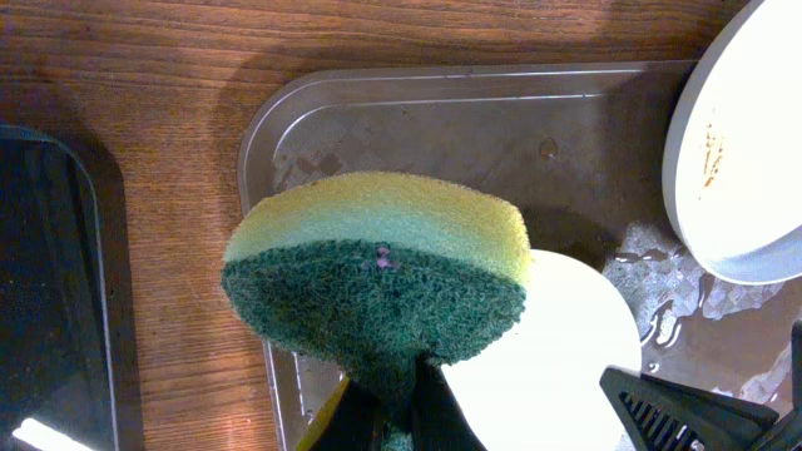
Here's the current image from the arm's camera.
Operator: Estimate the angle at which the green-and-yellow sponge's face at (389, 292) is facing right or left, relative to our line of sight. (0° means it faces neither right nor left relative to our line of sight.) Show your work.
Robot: Normal (right, down, forward): x=-0.02, y=0.67, z=-0.74
Result: left by 4°
